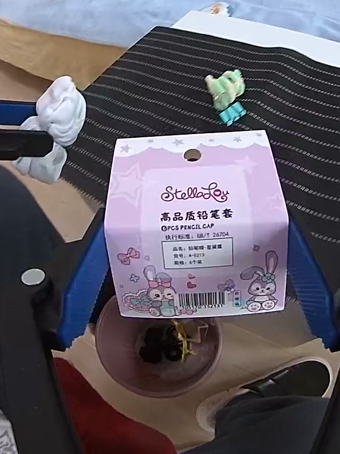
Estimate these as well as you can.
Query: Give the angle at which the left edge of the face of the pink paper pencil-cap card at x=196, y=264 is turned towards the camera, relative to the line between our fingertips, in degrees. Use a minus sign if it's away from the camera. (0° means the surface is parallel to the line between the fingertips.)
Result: -1
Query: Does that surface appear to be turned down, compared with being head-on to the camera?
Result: yep
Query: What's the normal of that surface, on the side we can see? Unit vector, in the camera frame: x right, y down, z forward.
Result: (-0.09, 0.42, -0.90)
